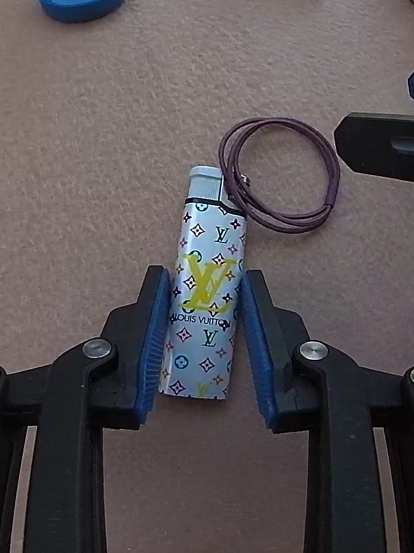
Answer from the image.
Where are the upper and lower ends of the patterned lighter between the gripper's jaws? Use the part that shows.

<212, 166> and <197, 399>

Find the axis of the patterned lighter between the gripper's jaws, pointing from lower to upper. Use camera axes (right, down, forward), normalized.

[0.06, -0.99, 0.11]

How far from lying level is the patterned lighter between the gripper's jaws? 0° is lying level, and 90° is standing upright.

2 degrees

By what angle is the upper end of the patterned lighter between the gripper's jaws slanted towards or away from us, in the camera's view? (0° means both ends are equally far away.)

6 degrees away from us

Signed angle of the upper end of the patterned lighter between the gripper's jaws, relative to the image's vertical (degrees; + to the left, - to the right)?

-4

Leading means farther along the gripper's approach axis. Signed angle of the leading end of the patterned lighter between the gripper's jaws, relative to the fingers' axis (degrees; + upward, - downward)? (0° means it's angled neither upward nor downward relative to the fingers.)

54

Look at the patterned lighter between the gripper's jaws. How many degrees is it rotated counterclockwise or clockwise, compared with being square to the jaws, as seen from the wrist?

4 degrees clockwise

